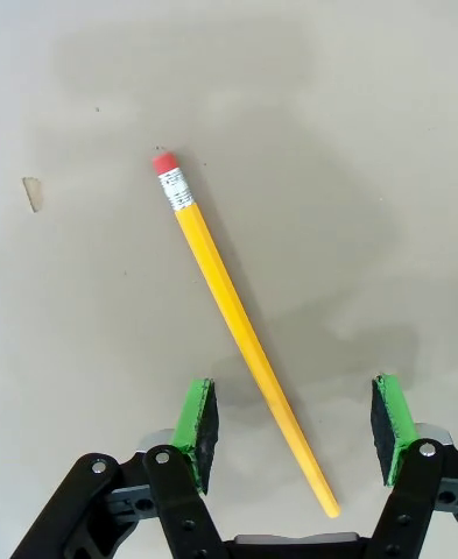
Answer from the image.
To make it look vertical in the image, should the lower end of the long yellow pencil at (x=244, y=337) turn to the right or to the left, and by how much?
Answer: Turn it left by 26 degrees.
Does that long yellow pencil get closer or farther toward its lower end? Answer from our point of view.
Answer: Farther.
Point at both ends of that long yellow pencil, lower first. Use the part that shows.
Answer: (x=336, y=516) and (x=160, y=155)
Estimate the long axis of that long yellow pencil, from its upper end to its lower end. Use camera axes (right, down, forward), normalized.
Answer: (0.39, 0.85, 0.35)
